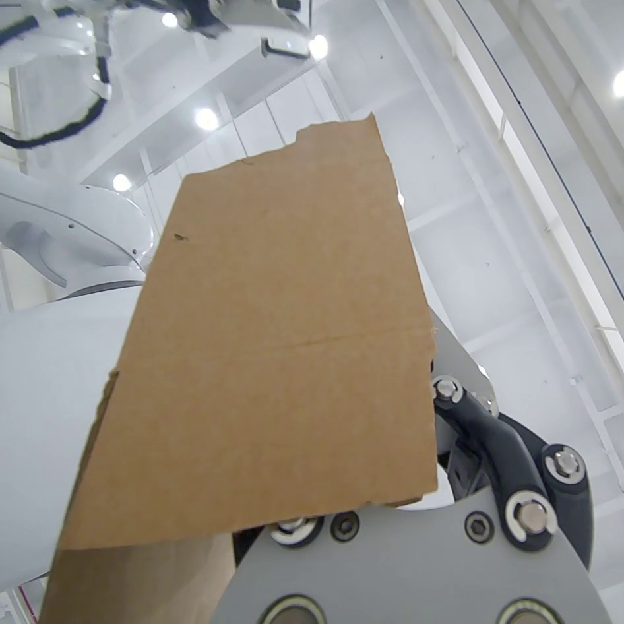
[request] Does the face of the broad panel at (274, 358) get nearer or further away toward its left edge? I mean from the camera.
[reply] Further away.
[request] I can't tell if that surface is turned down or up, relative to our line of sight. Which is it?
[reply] Up.
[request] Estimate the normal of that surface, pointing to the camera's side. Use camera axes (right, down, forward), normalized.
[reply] x=-0.23, y=-0.49, z=-0.84
